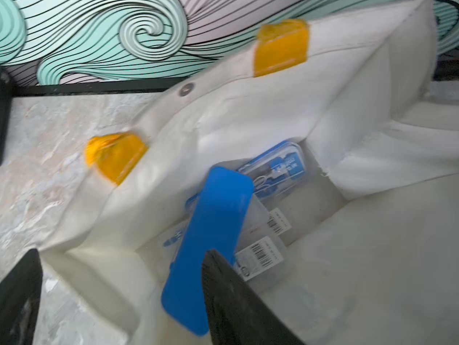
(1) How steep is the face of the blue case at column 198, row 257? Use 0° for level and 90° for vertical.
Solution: 3 deg.
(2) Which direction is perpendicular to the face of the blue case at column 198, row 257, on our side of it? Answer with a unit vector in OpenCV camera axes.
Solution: (0.14, -0.34, -0.93)
